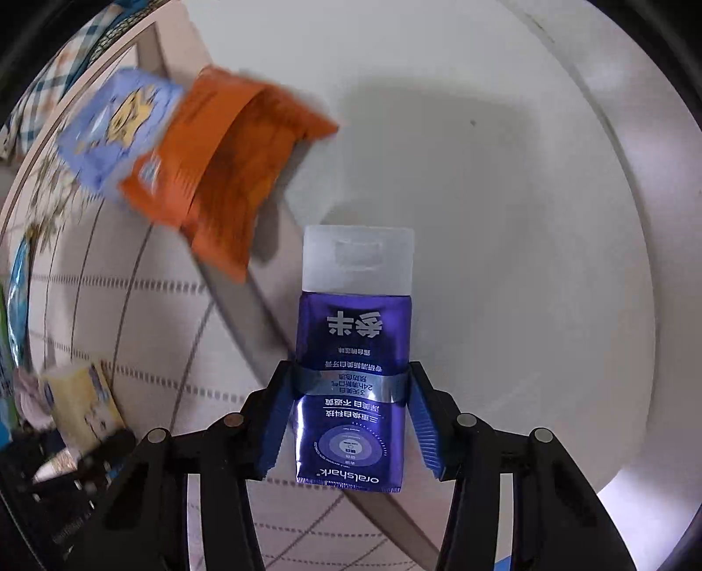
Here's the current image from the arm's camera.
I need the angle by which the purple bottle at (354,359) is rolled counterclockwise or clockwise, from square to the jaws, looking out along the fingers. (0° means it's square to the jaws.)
2° CW.
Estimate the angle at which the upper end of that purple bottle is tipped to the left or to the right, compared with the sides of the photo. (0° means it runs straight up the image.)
2° right.
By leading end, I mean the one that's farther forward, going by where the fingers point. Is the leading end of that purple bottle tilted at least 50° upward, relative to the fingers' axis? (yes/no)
Yes.
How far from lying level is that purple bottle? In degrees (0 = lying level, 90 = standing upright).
8°.
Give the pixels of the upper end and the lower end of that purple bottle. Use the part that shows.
(358,225) and (348,491)
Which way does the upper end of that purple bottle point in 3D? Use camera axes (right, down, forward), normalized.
[0.03, -1.00, 0.08]
